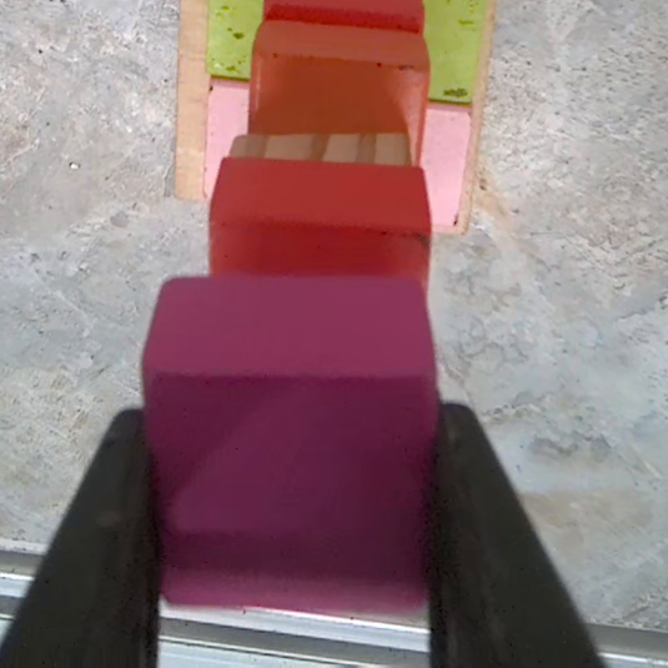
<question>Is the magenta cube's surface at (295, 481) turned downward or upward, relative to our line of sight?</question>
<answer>downward</answer>
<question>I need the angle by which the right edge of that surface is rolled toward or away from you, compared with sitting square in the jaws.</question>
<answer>2 deg toward me</answer>
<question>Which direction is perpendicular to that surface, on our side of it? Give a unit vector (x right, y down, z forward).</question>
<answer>[0.01, 0.43, -0.90]</answer>
